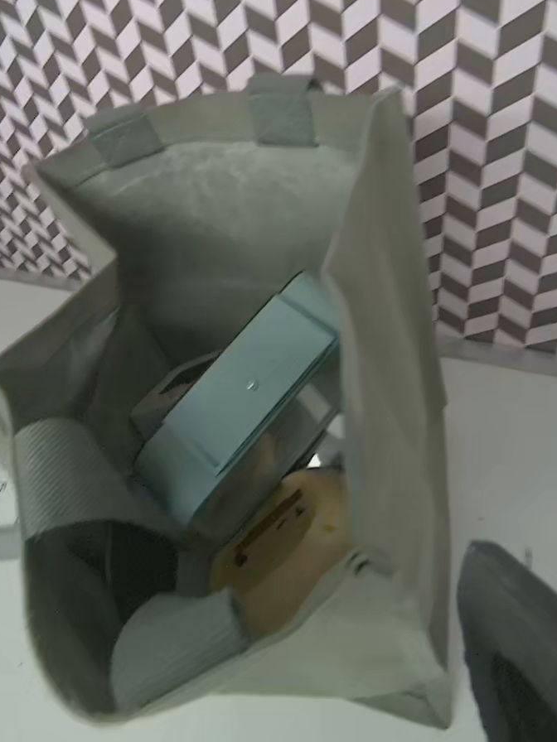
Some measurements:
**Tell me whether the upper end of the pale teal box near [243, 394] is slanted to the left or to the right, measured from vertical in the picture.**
to the right

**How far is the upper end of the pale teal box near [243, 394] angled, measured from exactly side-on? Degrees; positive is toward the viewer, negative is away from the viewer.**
-5

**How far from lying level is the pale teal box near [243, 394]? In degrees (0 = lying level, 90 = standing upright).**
19 degrees

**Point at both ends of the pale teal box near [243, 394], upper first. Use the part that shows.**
[328, 288] and [156, 501]

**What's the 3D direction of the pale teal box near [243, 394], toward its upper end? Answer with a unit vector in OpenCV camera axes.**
x=0.64, y=-0.75, z=0.15

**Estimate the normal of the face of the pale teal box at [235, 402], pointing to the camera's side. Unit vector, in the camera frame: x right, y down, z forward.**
x=-0.16, y=-0.31, z=-0.94

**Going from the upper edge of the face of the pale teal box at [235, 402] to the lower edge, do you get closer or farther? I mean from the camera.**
closer

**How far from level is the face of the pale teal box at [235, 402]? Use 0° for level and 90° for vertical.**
22 degrees

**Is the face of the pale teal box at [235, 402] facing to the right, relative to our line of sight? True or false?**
false

